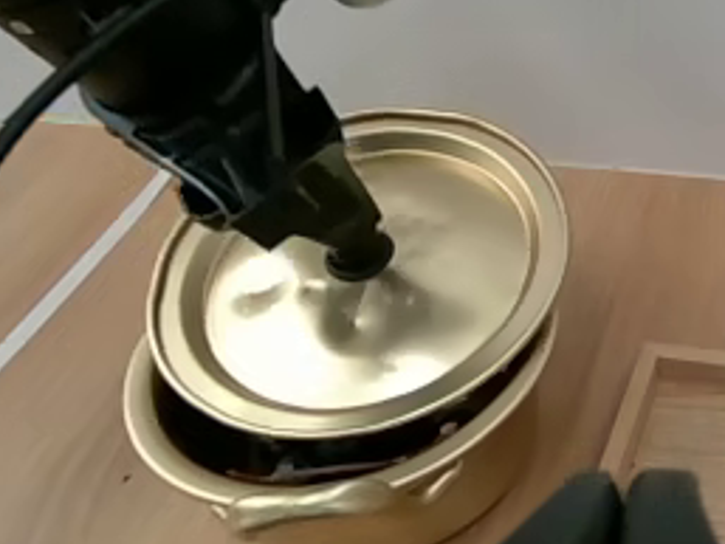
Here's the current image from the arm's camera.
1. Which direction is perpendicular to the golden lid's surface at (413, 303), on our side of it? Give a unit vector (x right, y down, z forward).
[-0.19, -0.68, -0.71]
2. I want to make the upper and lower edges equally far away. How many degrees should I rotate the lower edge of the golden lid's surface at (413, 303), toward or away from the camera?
Turn it away from the camera by 42°.
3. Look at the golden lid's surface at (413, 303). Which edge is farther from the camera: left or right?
Left.
